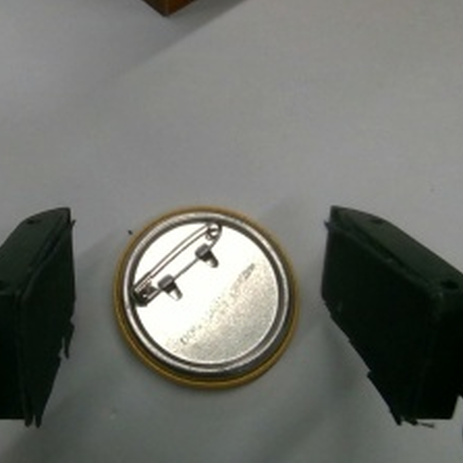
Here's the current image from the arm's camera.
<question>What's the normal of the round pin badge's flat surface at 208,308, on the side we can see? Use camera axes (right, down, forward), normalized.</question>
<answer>x=0.18, y=-0.40, z=-0.90</answer>
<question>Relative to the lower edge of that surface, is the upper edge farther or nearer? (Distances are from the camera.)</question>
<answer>farther</answer>
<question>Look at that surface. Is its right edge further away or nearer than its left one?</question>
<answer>further away</answer>
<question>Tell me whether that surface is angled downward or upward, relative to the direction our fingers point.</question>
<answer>up</answer>
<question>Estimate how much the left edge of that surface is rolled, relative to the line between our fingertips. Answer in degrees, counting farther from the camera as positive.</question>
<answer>-1</answer>
